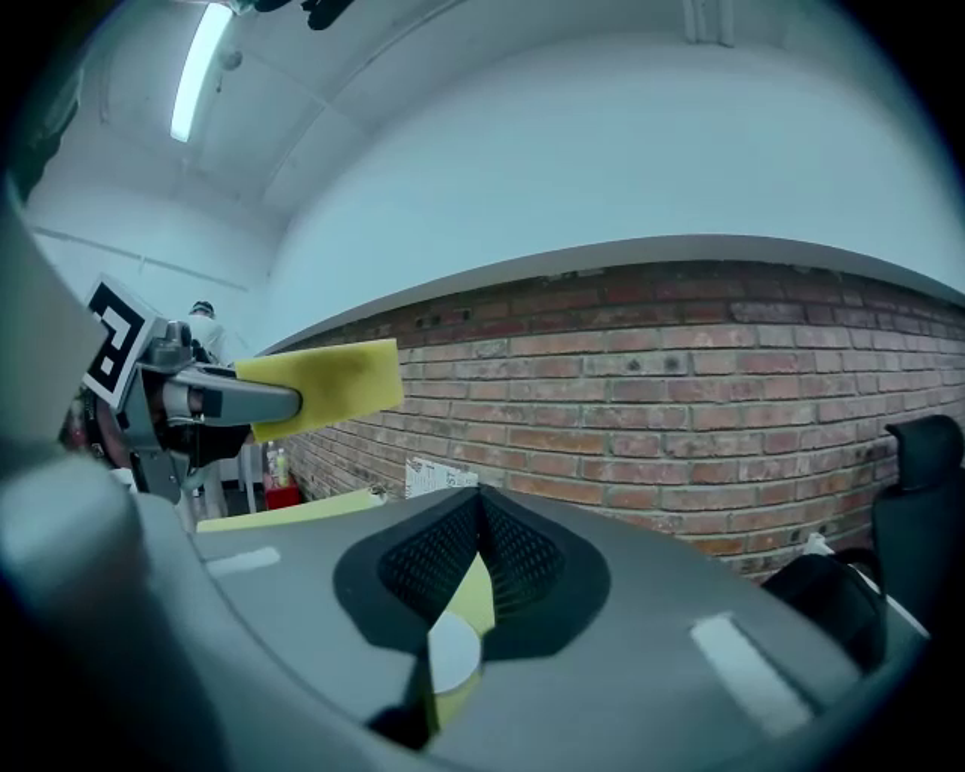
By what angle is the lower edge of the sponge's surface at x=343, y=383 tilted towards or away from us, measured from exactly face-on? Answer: Away from us by 5 degrees.
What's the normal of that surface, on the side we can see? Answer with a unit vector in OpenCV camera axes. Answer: x=0.66, y=0.09, z=-0.75
